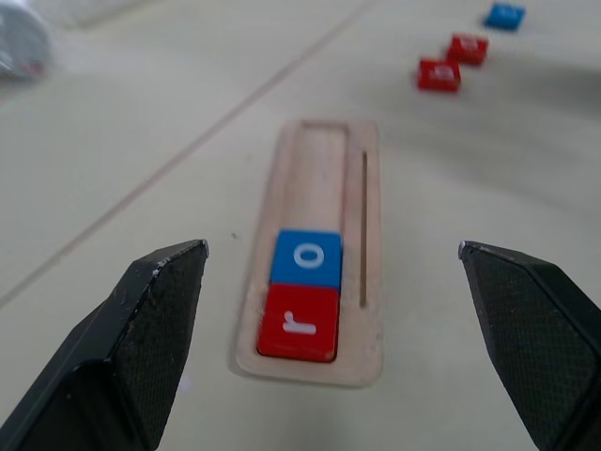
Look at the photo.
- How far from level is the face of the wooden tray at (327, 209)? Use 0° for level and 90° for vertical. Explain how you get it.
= Normal (right, down, forward): (-0.01, -0.66, -0.75)
Up: (-0.02, -0.65, -0.76)
Result: 1°
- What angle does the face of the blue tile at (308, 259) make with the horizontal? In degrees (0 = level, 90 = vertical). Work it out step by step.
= Normal (right, down, forward): (-0.01, -0.68, -0.73)
Up: (-0.02, -0.65, -0.76)
Result: 3°
